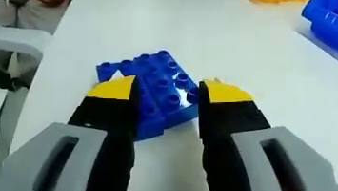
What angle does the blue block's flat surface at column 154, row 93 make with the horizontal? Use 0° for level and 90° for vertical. 2°.
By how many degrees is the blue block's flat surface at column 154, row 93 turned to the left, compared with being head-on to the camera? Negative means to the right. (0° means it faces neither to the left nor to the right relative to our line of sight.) -1
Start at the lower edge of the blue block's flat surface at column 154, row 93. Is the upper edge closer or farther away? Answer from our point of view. Farther away.
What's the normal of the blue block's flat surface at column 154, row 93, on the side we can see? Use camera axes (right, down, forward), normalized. (0.05, -0.64, -0.77)
